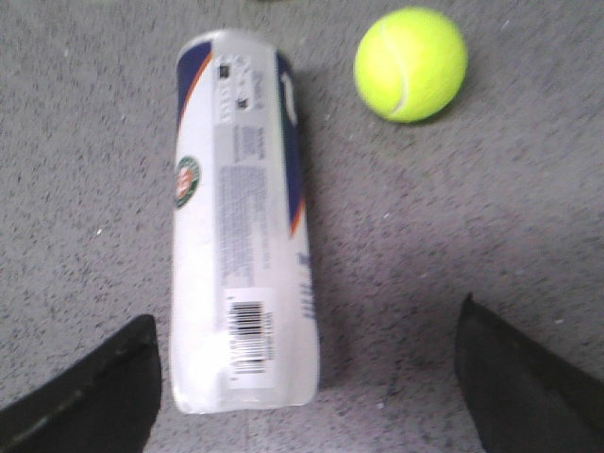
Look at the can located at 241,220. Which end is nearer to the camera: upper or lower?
The lower end
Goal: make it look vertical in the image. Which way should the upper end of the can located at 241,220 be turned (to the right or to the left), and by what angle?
0 degrees
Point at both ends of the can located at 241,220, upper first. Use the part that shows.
240,30 and 240,411
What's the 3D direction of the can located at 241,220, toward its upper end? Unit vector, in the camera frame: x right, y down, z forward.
x=-0.05, y=-0.95, z=0.32
